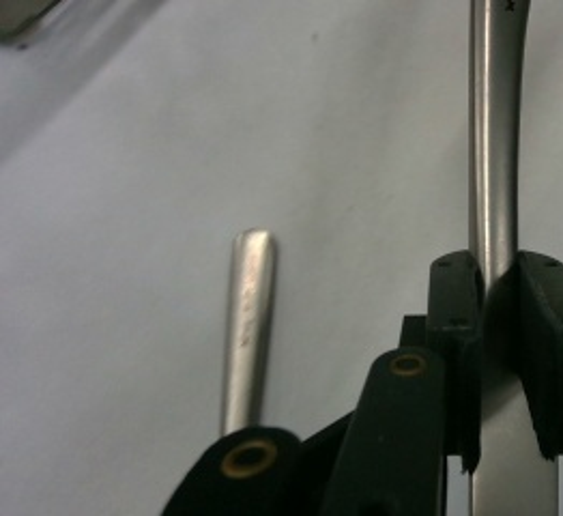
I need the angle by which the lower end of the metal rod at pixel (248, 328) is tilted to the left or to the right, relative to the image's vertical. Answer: left by 4°
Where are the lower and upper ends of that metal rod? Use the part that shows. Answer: (241, 432) and (254, 230)
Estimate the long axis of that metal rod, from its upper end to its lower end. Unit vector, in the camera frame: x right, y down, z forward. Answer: [-0.05, 0.98, -0.21]
